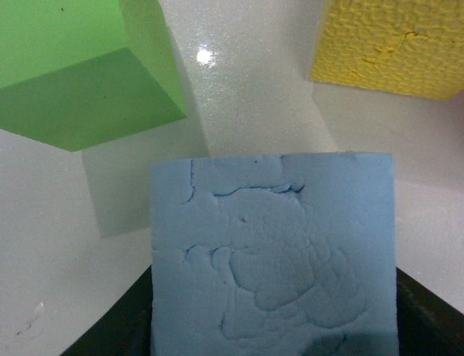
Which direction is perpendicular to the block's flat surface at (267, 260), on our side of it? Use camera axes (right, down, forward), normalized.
[-0.07, -0.13, -0.99]
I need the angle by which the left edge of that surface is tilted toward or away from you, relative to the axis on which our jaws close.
away by 5 degrees
